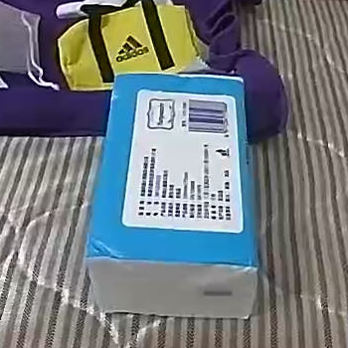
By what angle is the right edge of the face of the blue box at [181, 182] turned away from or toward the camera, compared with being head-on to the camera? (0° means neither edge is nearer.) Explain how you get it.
Normal (right, down, forward): (0.05, -0.68, -0.73)
Result: Away by 5°
